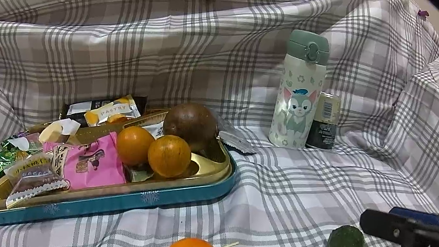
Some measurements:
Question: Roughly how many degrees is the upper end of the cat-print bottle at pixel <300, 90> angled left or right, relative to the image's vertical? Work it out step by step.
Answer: Ends: upper <310, 32>; lower <284, 148>
Result: 13° right

